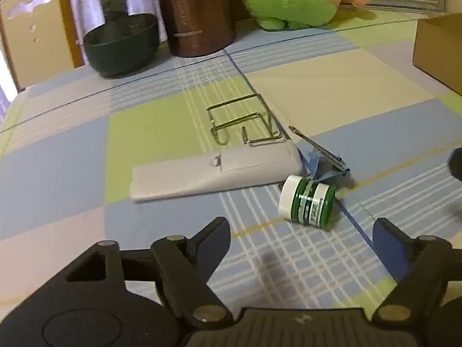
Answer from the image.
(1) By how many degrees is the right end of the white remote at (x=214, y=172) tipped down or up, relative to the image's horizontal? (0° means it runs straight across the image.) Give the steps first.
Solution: Ends: right (x=301, y=157); left (x=128, y=186)
Result: up by 10 deg
